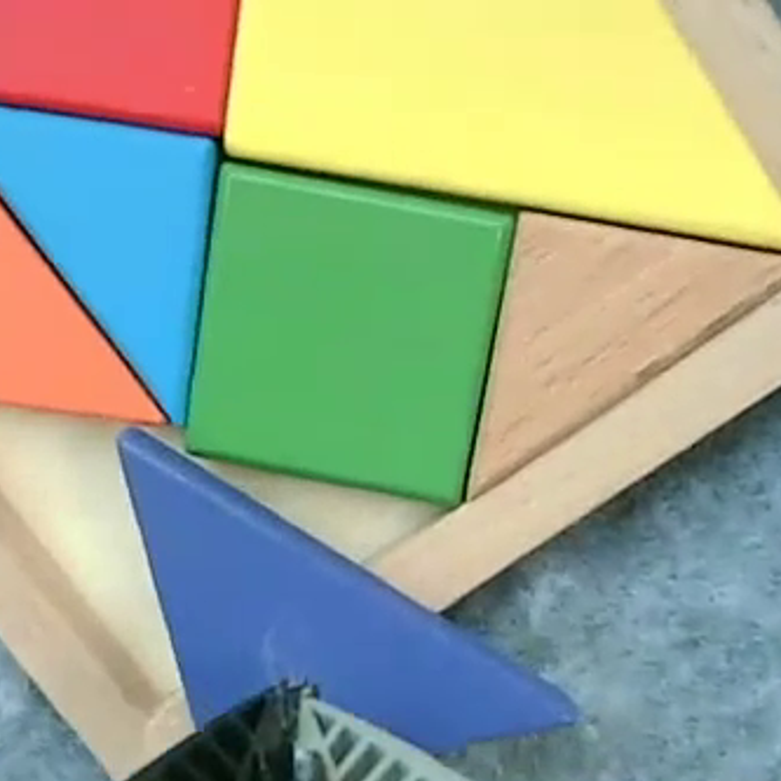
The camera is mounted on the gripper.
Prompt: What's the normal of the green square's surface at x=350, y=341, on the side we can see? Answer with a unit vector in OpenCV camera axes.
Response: (-0.06, 0.07, -1.00)

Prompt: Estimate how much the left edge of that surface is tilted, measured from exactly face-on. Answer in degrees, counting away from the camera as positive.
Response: 6

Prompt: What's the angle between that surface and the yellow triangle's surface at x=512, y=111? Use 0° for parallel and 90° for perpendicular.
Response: 2 degrees

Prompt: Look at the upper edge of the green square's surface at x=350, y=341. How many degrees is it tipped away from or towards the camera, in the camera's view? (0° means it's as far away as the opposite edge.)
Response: 2 degrees towards the camera

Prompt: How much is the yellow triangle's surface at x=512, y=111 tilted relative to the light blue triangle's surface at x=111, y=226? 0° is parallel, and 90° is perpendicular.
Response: 2 degrees

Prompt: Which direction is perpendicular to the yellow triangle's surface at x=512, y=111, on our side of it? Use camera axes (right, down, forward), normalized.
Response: (-0.04, 0.06, -1.00)

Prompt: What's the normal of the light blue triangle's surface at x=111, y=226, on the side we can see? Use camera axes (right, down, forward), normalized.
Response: (-0.06, 0.08, -0.99)

